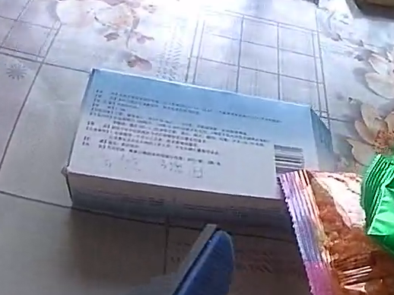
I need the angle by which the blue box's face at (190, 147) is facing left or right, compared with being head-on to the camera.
10° right
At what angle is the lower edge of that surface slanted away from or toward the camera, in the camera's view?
37° toward
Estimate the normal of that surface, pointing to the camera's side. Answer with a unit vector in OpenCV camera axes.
(0.14, -0.60, -0.79)
